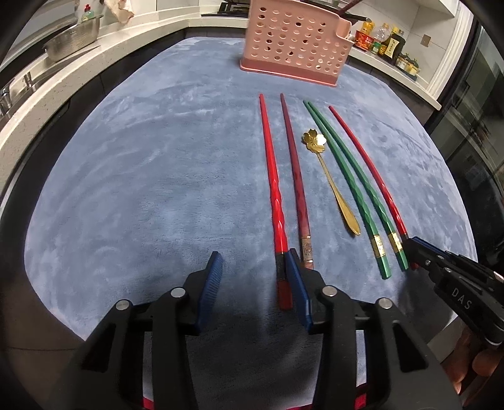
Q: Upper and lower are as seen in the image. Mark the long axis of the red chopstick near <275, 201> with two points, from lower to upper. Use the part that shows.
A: <285, 310> and <261, 93>
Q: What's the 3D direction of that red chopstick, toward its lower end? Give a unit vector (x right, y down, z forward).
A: x=0.04, y=0.88, z=-0.47
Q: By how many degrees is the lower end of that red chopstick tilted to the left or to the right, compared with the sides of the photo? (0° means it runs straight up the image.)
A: right by 6°
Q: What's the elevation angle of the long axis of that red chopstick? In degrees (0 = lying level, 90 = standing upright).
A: 1°
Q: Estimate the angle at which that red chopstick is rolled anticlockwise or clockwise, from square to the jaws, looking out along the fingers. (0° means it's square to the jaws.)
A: anticlockwise by 3°
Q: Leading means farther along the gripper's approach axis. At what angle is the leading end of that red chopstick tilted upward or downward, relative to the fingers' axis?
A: up by 47°
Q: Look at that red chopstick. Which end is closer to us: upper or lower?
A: lower
